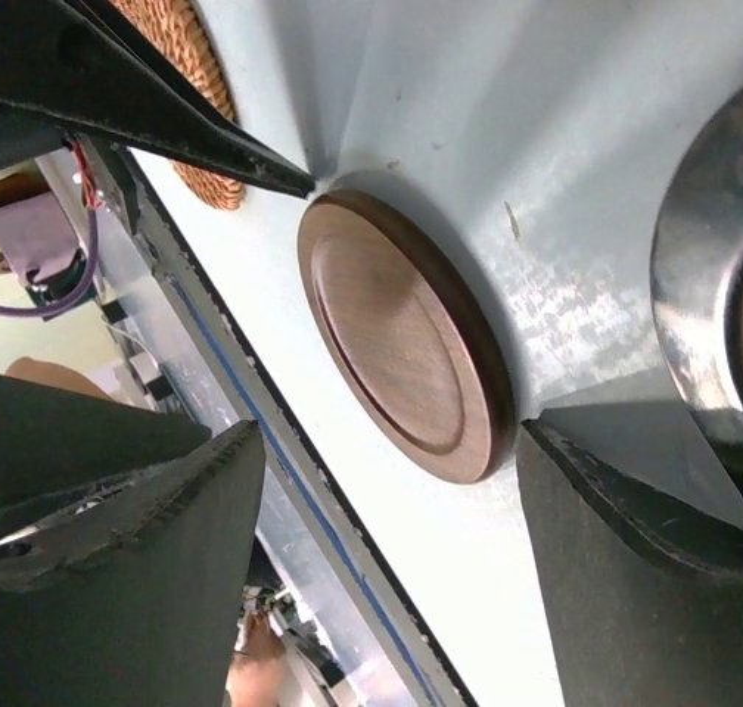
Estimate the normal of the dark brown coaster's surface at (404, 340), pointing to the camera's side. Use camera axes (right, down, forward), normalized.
[-0.80, 0.45, -0.41]

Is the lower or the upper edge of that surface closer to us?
Upper

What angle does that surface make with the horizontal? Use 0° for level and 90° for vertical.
3°

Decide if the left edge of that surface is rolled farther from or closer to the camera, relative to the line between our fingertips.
Farther

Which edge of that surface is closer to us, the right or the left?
Right

